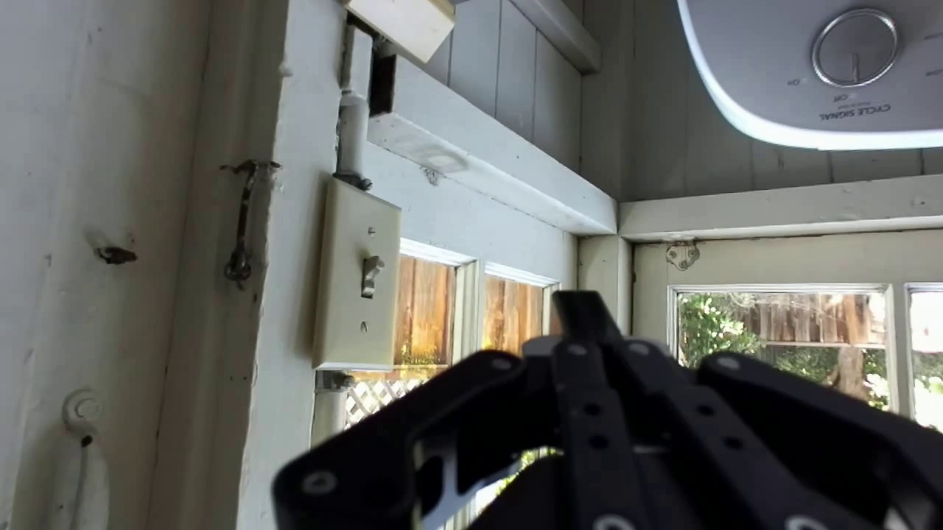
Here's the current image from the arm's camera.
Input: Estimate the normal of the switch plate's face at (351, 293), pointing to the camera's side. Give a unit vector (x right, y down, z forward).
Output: (0.84, -0.05, -0.53)
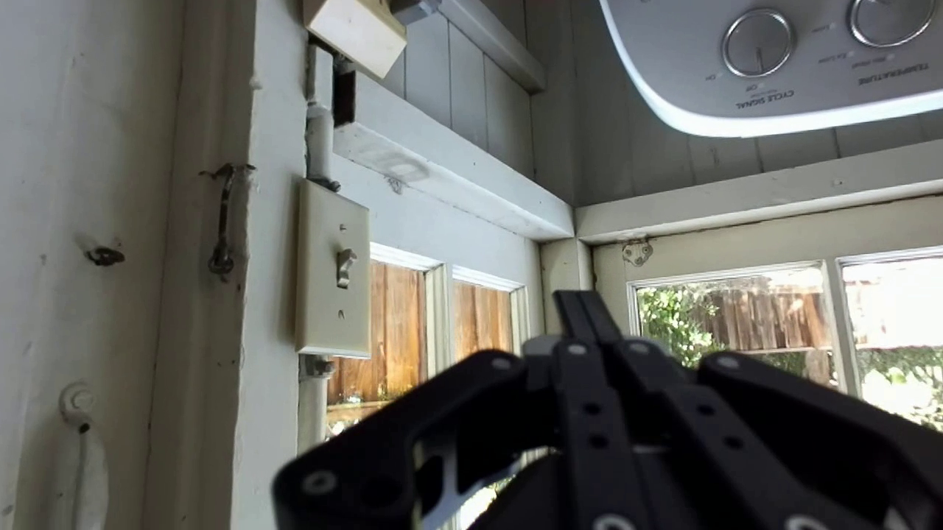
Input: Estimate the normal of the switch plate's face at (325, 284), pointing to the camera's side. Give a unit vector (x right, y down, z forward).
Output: (0.88, -0.16, -0.46)
